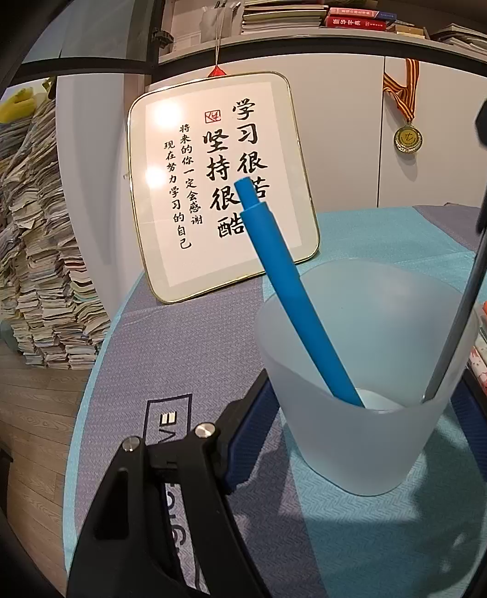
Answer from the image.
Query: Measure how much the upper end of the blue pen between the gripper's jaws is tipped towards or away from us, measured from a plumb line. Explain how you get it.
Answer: Ends: upper (x=242, y=178); lower (x=353, y=413)
Axis, lower to upper (right, down, forward): x=-0.46, y=-0.87, z=-0.19
Up: x=-0.22, y=-0.80, z=-0.56
Result: Away from us by 19°.
